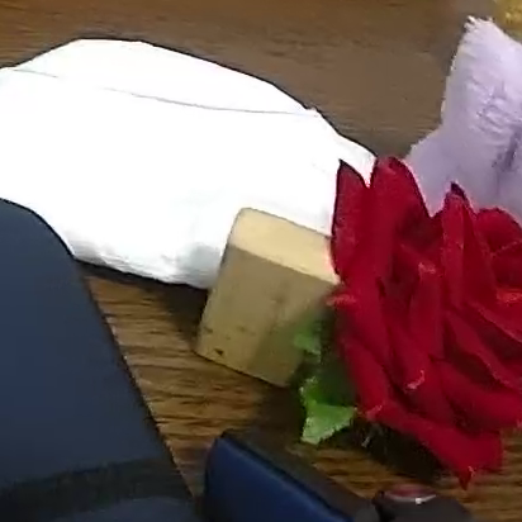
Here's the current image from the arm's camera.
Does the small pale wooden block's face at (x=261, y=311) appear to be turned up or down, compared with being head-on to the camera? down
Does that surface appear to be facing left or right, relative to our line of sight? left
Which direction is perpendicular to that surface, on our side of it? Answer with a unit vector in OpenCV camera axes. (-0.34, 0.59, -0.74)
